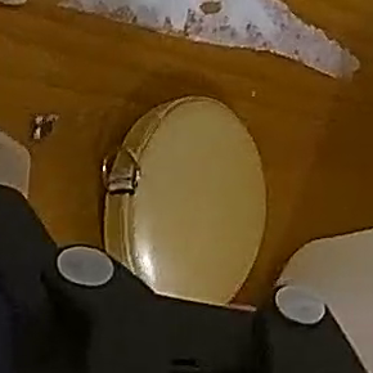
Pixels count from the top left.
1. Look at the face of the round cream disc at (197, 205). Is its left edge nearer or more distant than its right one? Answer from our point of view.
nearer
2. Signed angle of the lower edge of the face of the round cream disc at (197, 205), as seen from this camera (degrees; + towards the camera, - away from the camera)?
1
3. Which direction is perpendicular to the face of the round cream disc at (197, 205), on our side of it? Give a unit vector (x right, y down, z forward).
(0.71, -0.03, -0.70)
